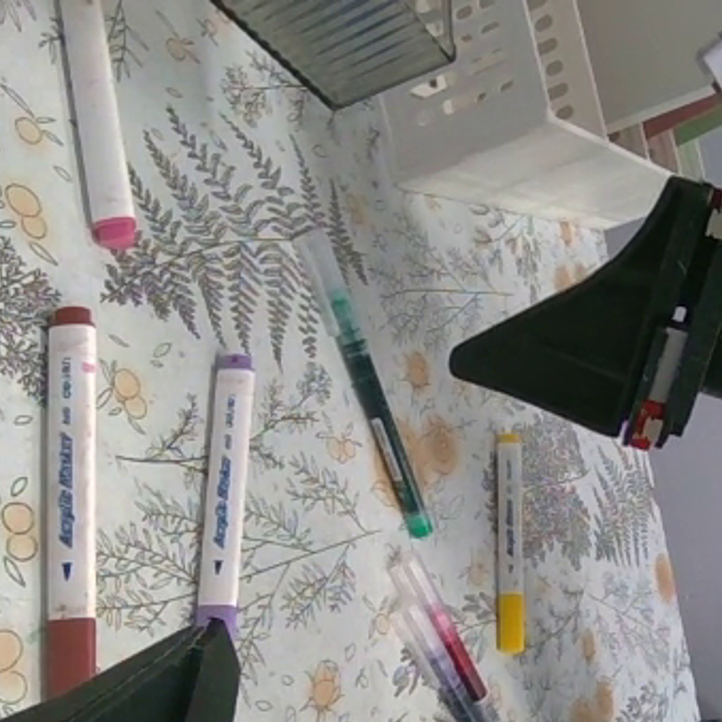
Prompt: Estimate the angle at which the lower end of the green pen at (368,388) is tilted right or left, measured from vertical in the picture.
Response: right by 21°

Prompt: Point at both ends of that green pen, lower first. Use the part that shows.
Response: (425,536) and (308,232)

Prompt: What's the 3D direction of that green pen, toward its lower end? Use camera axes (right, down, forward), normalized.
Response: [0.35, 0.94, -0.01]

